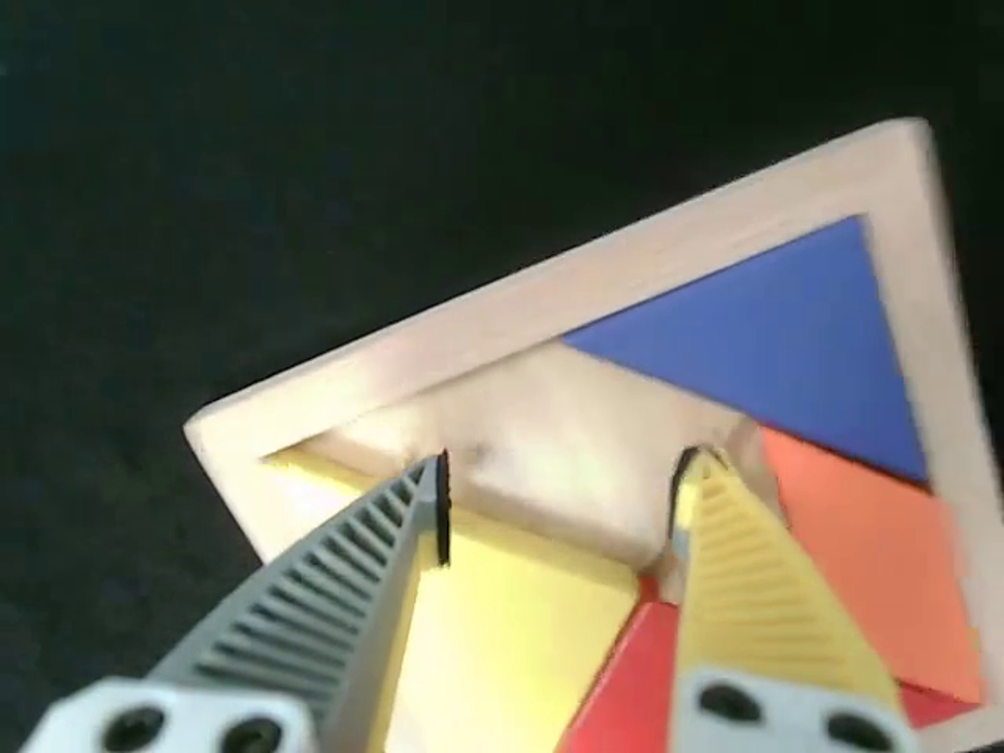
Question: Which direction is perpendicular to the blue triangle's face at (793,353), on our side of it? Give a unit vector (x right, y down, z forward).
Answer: (0.01, 0.34, -0.94)

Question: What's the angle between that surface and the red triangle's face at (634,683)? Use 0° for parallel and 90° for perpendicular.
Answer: 2 deg

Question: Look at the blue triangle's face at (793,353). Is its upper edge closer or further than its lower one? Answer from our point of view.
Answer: closer

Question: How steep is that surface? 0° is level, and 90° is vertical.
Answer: 2 deg

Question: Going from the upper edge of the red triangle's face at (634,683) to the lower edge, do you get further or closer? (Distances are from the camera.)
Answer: further

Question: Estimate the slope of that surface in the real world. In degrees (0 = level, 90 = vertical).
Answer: 2 deg

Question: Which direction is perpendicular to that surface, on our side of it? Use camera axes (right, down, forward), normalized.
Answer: (0.00, 0.37, -0.93)

